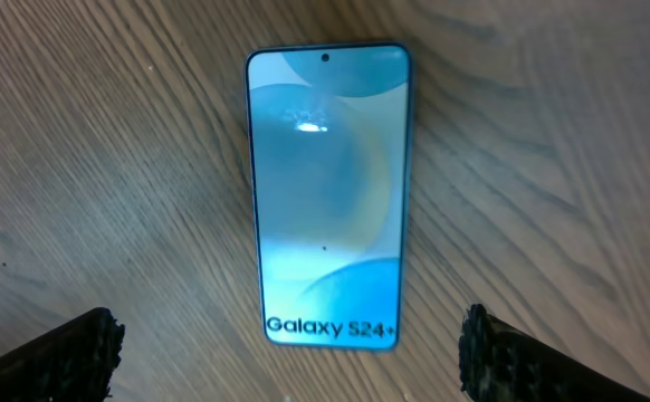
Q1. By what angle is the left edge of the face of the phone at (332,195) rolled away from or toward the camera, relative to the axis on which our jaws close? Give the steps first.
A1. Normal (right, down, forward): [-0.06, 0.28, -0.96]
Line between the fingertips: [1.00, 0.01, 0.08]
Result: away by 8°

